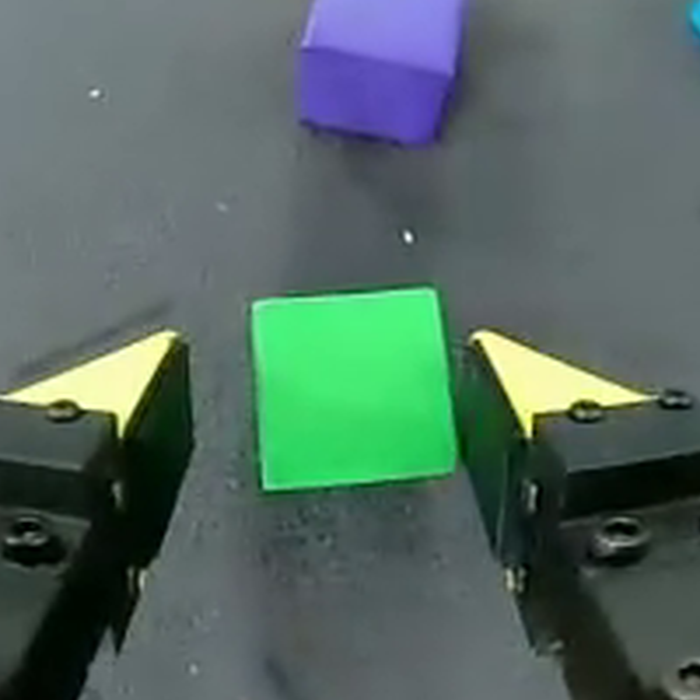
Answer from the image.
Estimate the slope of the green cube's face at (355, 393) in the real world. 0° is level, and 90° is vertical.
1°

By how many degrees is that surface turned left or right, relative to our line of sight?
4° right

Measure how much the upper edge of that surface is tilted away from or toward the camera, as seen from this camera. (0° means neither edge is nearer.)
8° away

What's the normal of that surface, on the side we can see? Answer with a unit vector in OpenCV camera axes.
x=0.07, y=-0.19, z=-0.98

